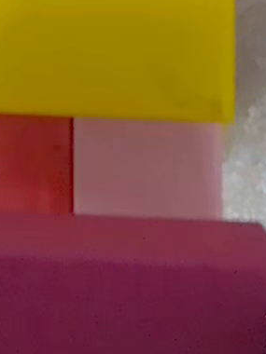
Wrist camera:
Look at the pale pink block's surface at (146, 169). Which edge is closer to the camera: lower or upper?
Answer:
Upper
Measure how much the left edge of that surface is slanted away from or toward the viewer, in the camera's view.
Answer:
0 degrees
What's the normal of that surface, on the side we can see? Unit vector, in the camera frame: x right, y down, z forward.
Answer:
(-0.02, 0.28, -0.96)
